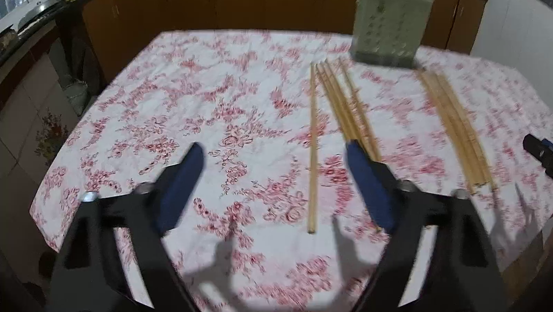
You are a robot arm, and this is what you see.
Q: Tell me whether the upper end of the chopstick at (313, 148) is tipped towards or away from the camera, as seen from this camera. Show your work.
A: Ends: upper (312, 62); lower (311, 233)
Axis, lower to upper (right, down, forward): x=0.12, y=-0.83, z=0.55
Result: away
